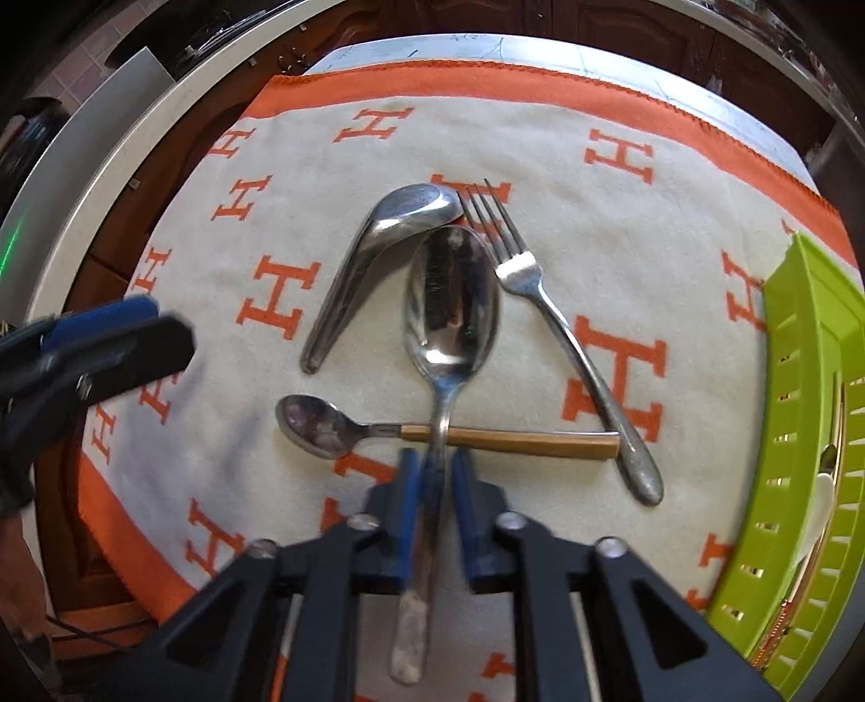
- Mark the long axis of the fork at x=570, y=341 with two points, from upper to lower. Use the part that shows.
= x=461, y=190 and x=653, y=506
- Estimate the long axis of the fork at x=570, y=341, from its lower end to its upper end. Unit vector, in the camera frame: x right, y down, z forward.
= x=-0.42, y=-0.84, z=0.35
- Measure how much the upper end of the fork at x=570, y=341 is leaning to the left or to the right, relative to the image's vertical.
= 31 degrees to the left
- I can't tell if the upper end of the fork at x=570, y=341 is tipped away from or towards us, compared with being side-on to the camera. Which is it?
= away from us
